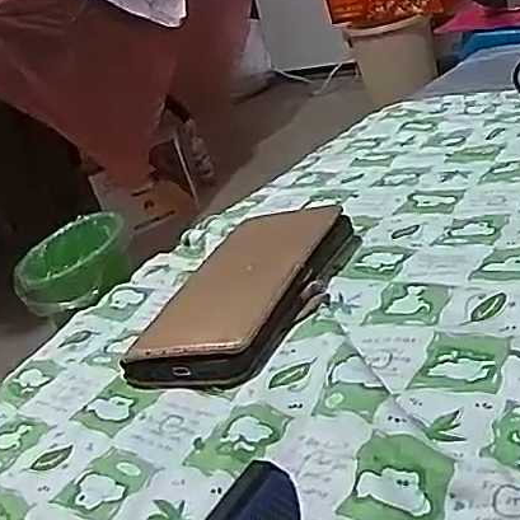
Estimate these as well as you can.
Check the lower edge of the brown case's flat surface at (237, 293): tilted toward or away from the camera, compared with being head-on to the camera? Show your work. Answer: Normal (right, down, forward): x=-0.31, y=-0.87, z=-0.37
Result: Toward the camera
